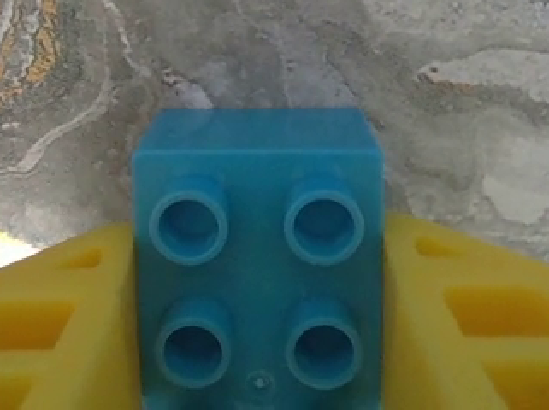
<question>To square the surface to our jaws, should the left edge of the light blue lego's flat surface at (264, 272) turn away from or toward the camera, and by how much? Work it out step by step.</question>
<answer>Normal (right, down, forward): x=0.03, y=0.34, z=-0.94
Line between the fingertips: x=1.00, y=-0.02, z=0.02
Result: 0°</answer>
